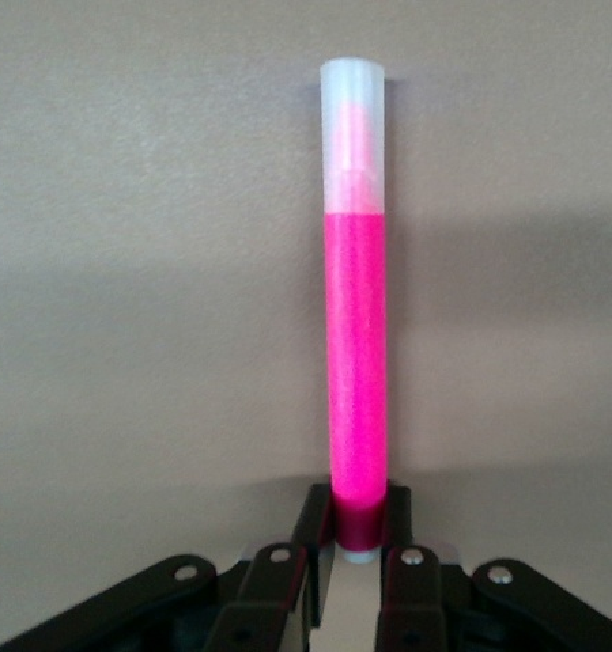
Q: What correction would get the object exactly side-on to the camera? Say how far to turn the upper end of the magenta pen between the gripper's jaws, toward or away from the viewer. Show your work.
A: Ends: upper (352, 58); lower (361, 561)
Axis, lower to upper (right, down, forward): [-0.03, -0.99, -0.15]
Result: Turn it away from the viewer by 9°
